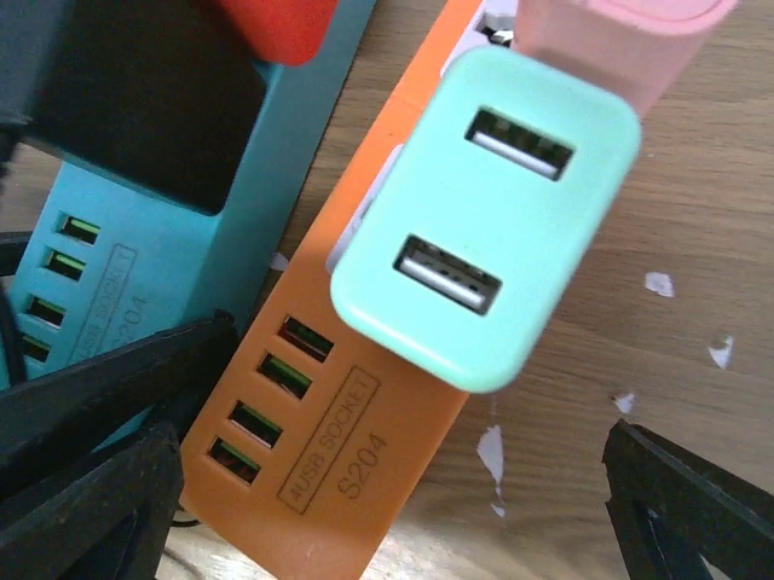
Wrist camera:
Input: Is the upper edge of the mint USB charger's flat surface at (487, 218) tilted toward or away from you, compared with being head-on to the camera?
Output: away from me
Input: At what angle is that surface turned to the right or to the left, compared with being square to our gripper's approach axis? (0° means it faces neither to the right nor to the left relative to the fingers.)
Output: to the left by 10 deg
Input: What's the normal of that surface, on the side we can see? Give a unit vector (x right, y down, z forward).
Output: [-0.15, -0.14, -0.98]
